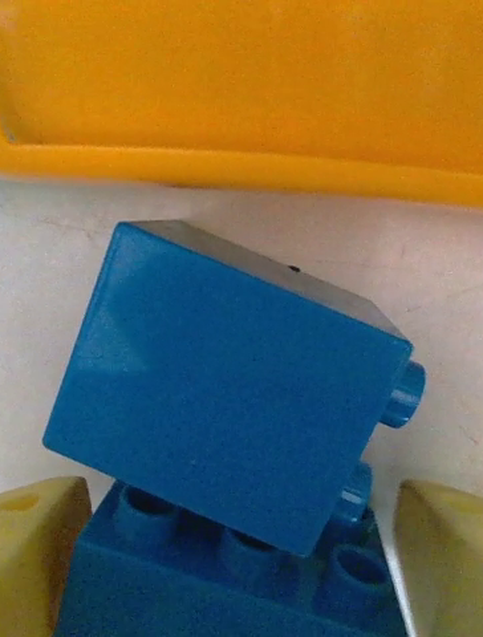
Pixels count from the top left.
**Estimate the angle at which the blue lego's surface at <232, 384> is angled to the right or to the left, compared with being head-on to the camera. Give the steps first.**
Normal (right, down, forward): (-0.10, 0.18, -0.98)
Result: 7 degrees to the left

